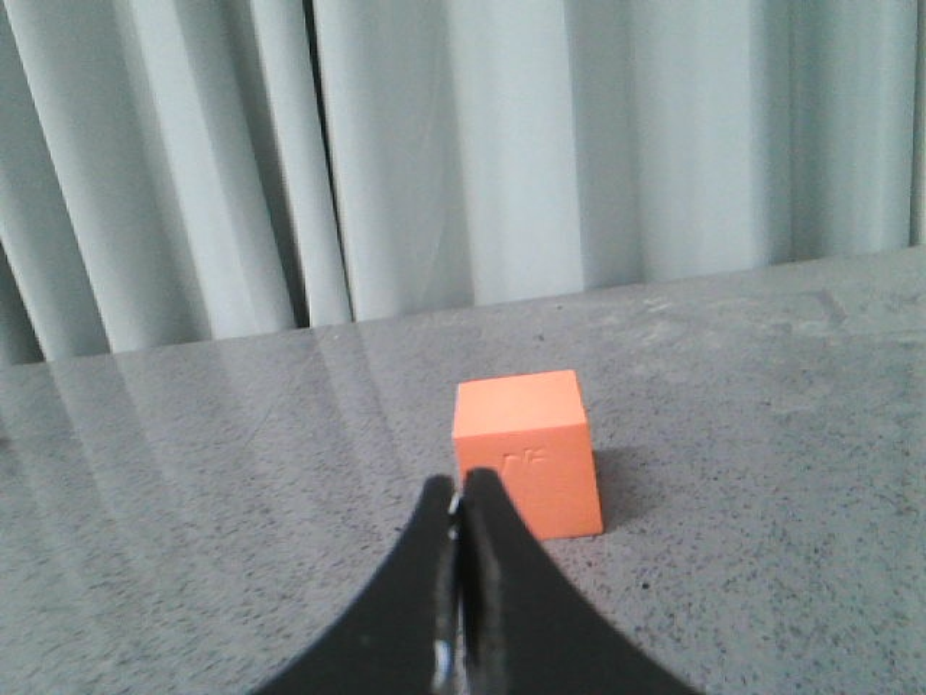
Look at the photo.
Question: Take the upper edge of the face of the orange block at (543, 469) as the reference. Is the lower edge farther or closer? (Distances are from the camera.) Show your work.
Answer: Normal (right, down, forward): x=-0.06, y=0.39, z=-0.92
Result: farther

